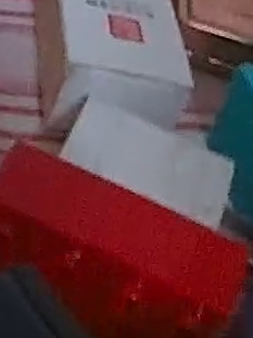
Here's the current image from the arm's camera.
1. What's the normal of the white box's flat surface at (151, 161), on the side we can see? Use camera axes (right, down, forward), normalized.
x=0.31, y=-0.64, z=-0.70
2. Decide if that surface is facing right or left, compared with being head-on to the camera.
Right
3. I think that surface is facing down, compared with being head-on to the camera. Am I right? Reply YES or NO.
NO
